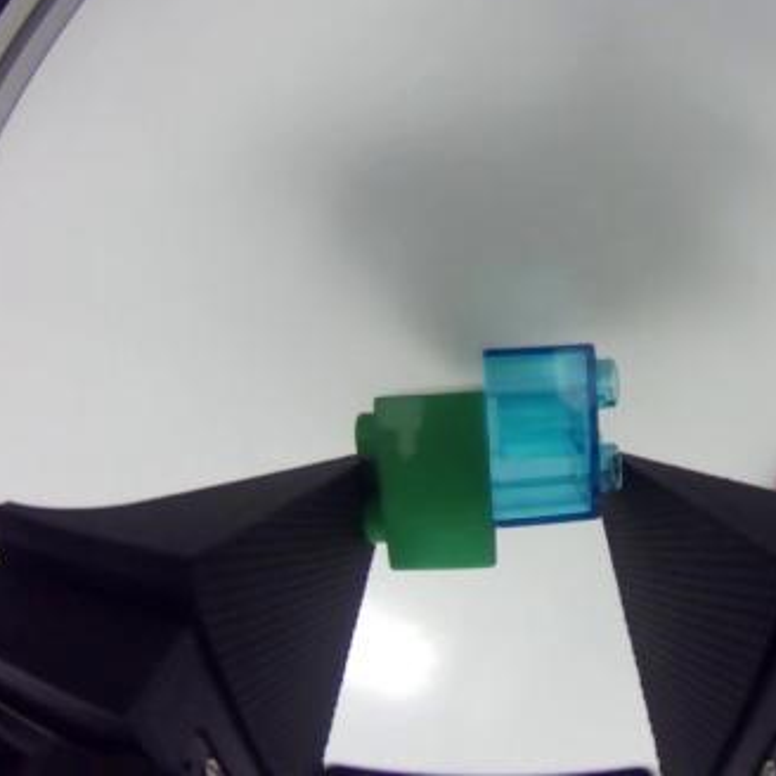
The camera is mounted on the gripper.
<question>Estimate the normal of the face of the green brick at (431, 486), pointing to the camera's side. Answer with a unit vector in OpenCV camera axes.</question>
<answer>(-0.18, 0.04, -0.98)</answer>
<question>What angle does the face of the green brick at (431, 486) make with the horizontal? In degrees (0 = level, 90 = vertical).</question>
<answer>4 deg</answer>
